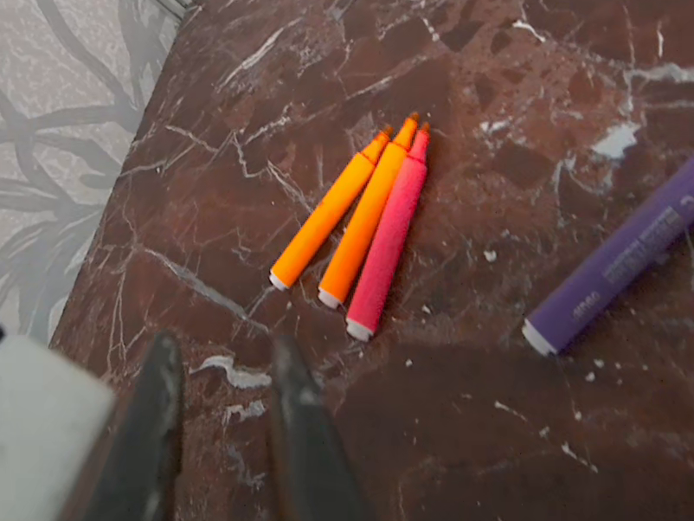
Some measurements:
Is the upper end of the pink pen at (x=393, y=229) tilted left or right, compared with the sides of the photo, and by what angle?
19° right
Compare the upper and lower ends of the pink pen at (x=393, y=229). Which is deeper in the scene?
the upper end
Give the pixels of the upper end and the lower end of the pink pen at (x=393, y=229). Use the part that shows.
(x=429, y=126) and (x=354, y=338)
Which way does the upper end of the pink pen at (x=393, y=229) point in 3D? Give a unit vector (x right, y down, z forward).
(0.40, -0.90, 0.18)
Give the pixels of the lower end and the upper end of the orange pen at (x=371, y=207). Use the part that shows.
(x=328, y=305) and (x=412, y=114)
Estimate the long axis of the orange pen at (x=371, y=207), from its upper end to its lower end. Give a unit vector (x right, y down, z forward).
(-0.46, 0.88, -0.08)
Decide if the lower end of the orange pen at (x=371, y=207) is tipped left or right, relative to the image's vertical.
left
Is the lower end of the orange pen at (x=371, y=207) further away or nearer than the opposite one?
nearer
